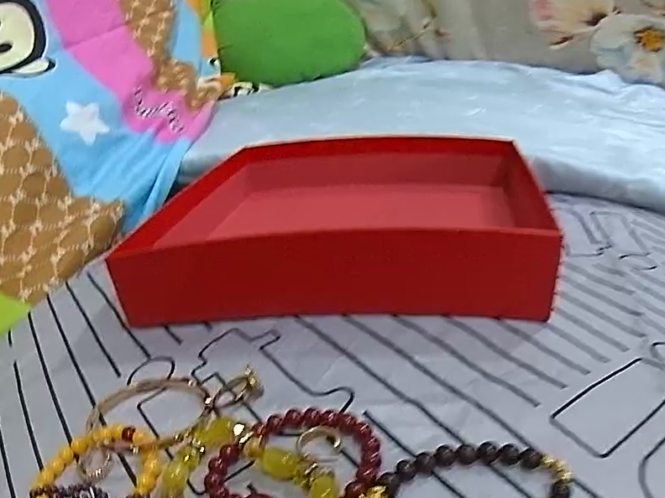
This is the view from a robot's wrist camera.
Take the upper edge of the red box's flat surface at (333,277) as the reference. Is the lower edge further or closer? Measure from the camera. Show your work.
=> Normal (right, down, forward): (-0.18, 0.44, -0.88)
Result: further
